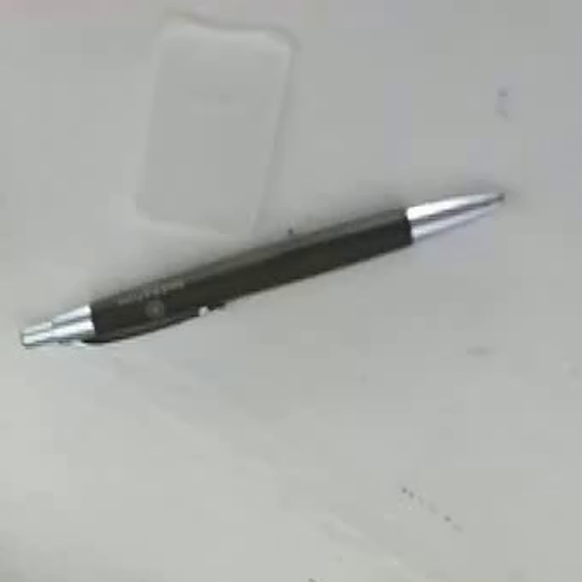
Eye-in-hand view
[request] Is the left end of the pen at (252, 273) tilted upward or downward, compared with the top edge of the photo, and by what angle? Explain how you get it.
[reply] Ends: left (22, 347); right (503, 192)
Result: 18 degrees downward.
